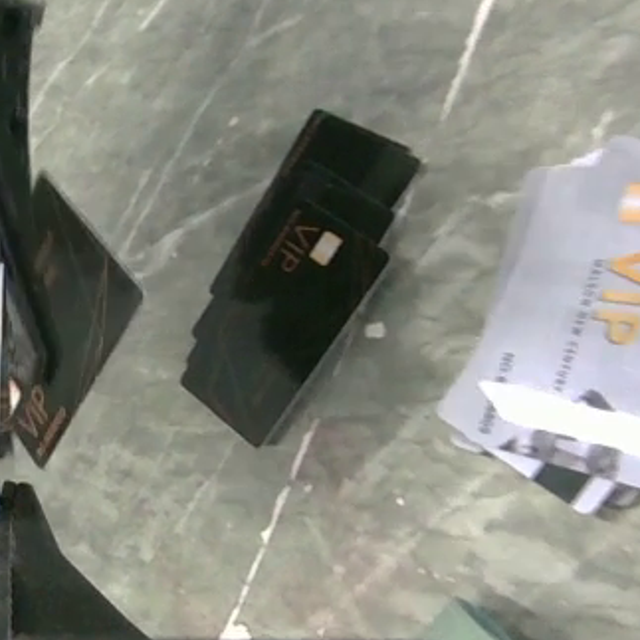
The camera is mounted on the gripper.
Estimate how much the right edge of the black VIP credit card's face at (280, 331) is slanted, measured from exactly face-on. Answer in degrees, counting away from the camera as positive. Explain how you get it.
Normal (right, down, forward): [-0.57, -0.24, -0.78]
Result: -38
